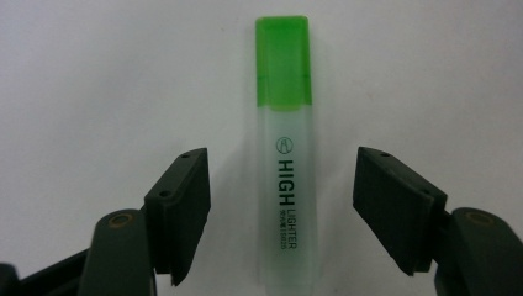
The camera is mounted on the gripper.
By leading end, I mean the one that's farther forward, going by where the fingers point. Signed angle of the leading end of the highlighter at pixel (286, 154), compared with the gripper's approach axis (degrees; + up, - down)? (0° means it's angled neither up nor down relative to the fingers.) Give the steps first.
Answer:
Ends: upper (283, 16); lower (289, 295)
Axis, lower to upper (right, down, forward): (-0.02, -1.00, 0.01)
Fingers: (0.00, -0.30, 0.95)
Result: 72
